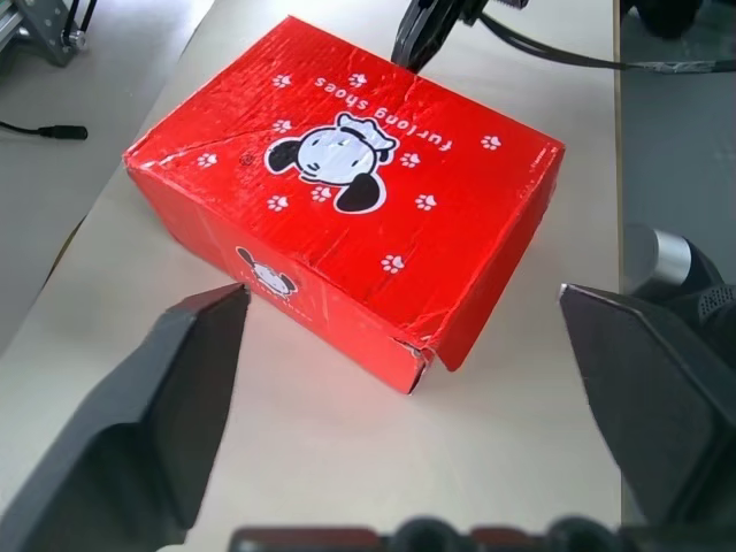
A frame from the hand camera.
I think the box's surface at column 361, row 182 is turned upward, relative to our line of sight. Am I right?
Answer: Yes.
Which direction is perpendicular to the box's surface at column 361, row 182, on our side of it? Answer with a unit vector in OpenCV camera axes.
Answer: (-0.01, -0.44, -0.90)
